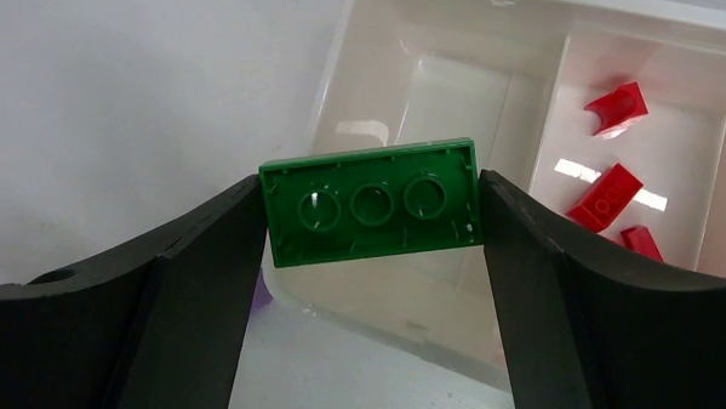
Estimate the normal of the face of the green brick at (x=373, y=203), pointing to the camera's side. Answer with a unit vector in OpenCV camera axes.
x=-0.08, y=0.24, z=-0.97

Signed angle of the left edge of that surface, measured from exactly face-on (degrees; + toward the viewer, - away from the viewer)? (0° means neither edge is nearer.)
-3

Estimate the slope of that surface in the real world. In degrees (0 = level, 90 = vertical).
18 degrees.

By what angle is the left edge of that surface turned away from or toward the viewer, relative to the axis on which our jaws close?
1 degree away from the viewer.

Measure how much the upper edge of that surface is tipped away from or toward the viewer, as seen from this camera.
14 degrees toward the viewer.

